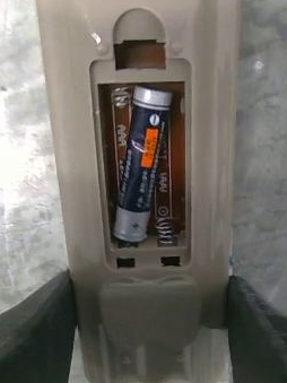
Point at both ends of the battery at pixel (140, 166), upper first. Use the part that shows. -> (154, 88) and (128, 242)
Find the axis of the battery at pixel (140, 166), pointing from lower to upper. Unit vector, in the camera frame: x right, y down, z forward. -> (0.16, -0.92, -0.36)
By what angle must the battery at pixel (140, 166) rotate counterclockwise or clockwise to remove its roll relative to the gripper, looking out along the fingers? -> turn it counterclockwise by 12 degrees
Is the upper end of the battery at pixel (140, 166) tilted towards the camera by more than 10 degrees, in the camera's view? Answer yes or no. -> yes
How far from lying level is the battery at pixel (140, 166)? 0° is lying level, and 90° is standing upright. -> 2 degrees
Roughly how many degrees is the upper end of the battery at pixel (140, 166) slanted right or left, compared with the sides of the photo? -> right by 10 degrees
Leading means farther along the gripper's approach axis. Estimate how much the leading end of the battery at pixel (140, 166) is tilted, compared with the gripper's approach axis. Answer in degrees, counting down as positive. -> -65
